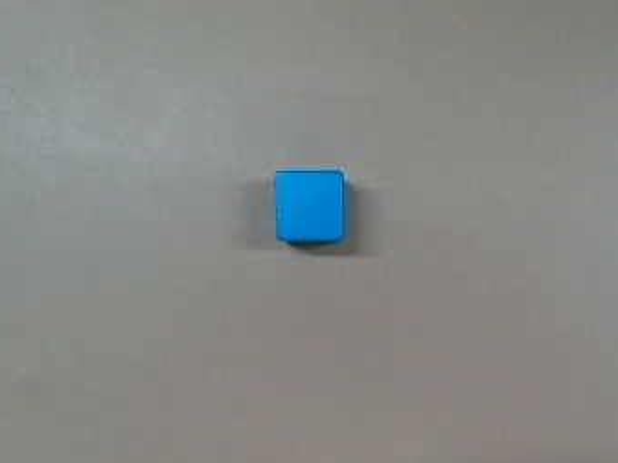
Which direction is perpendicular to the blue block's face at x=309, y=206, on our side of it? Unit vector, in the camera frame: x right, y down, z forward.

x=-0.06, y=-0.06, z=-1.00

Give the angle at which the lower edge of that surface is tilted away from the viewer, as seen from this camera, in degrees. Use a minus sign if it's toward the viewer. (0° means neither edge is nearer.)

-5

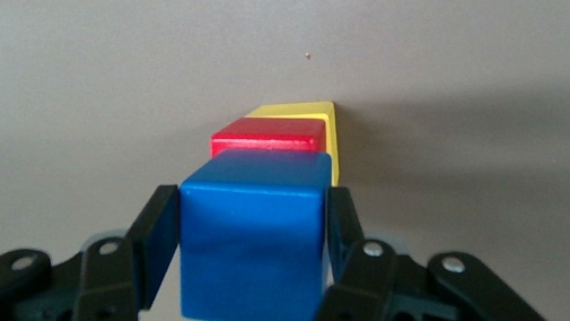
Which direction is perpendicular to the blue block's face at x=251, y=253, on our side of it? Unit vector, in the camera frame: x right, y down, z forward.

x=-0.14, y=0.22, z=-0.97

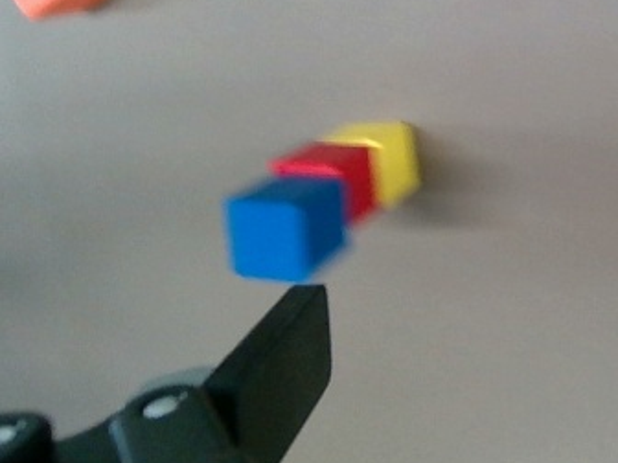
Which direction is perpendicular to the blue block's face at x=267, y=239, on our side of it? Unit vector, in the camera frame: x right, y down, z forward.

x=-0.53, y=0.36, z=-0.77

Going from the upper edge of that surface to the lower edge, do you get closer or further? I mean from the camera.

Further

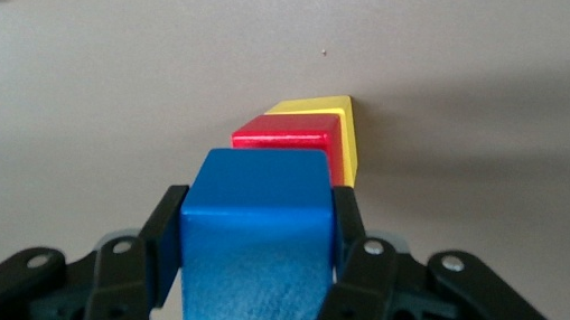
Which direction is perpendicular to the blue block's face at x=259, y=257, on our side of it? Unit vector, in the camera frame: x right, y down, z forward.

x=-0.04, y=0.36, z=-0.93

